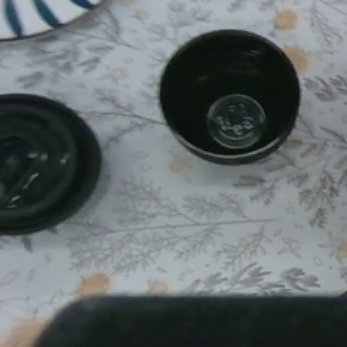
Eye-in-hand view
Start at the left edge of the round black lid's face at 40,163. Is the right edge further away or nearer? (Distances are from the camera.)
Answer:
nearer
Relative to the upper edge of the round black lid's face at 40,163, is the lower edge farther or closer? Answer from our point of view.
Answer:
closer
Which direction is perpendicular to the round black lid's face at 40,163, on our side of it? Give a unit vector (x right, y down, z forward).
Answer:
(-0.10, -0.12, -0.99)
